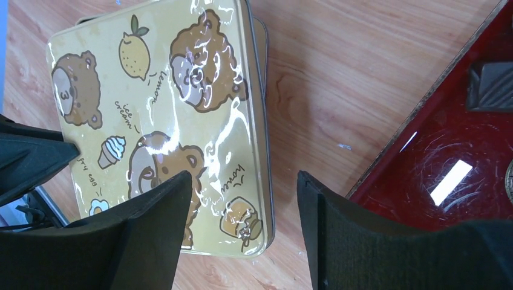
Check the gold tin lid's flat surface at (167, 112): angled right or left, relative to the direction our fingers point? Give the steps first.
Normal (right, down, forward): x=-0.39, y=0.17, z=-0.91
Fingers: x=0.00, y=-0.77, z=0.64
Result: left

